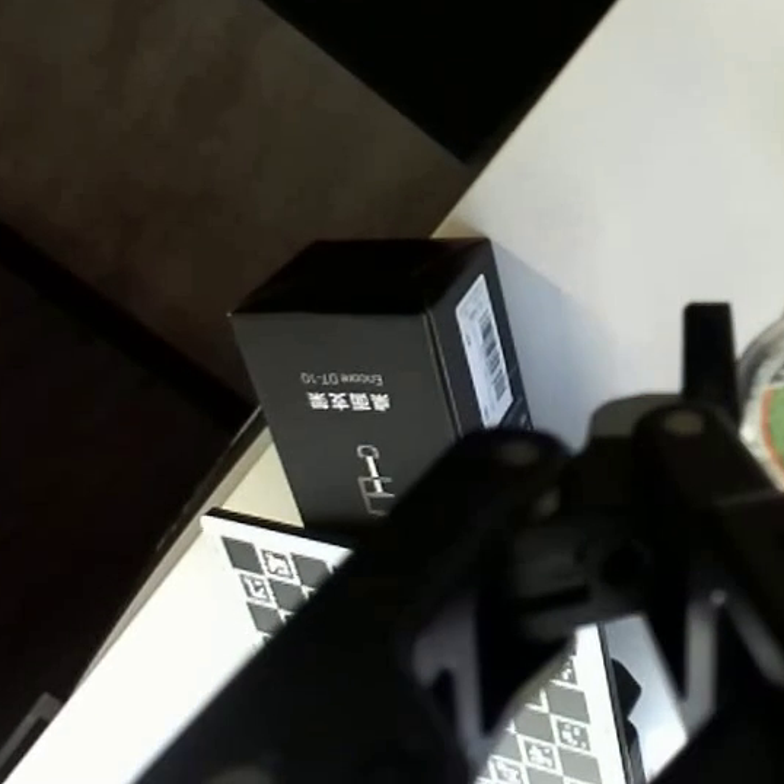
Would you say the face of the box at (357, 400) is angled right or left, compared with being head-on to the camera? left
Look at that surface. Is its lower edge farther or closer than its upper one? farther
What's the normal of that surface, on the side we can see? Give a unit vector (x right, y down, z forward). x=-0.42, y=0.56, z=-0.72
